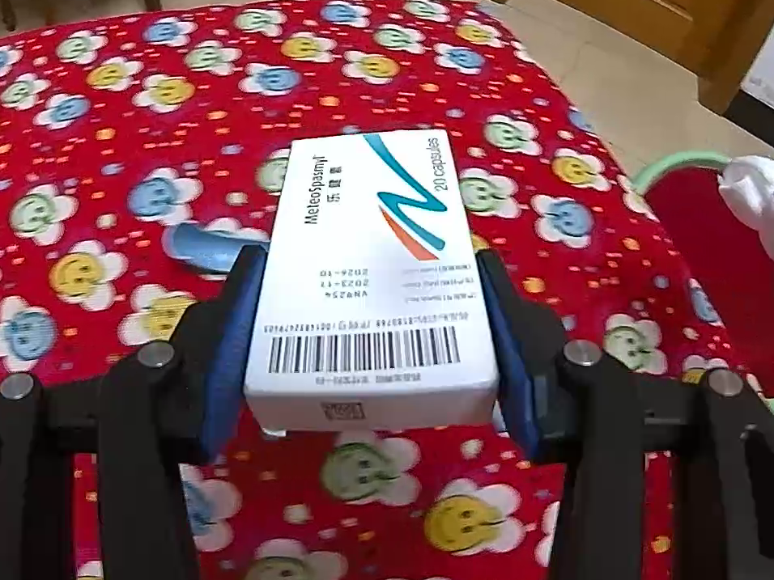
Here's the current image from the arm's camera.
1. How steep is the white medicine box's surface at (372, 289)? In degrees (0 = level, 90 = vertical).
14°
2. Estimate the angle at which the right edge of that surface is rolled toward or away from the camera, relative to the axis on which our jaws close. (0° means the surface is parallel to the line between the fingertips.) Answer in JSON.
{"direction": "toward", "degrees": 5}
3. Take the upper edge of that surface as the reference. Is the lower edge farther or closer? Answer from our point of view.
closer
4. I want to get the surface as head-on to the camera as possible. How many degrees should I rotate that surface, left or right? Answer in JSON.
{"turn": "right", "degrees": 6}
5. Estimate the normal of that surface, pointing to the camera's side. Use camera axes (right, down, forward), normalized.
(-0.06, -0.59, -0.80)
